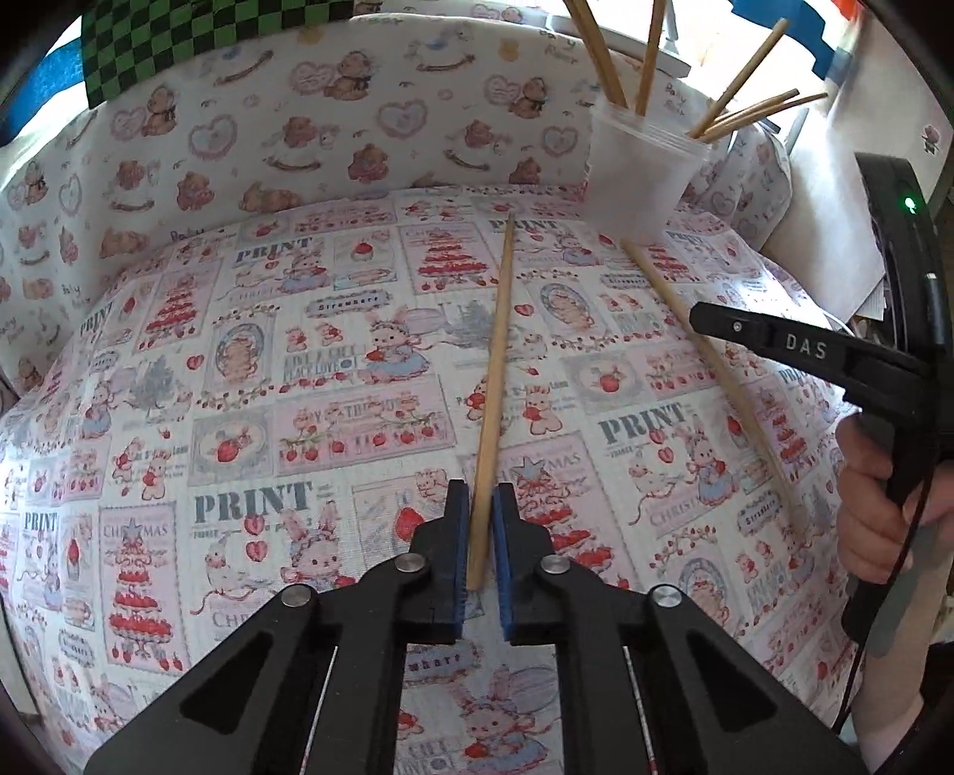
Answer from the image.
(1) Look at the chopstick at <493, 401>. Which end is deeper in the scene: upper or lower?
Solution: Upper
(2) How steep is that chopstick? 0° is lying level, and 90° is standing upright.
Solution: 1 degree
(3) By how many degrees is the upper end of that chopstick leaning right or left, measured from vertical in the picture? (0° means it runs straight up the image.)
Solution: 6 degrees right
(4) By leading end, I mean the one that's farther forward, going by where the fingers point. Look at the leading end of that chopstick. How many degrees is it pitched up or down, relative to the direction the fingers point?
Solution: 40 degrees up
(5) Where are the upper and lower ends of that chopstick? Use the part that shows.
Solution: <511, 212> and <471, 590>
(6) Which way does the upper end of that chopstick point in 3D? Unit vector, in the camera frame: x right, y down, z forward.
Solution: [0.11, -0.80, 0.59]
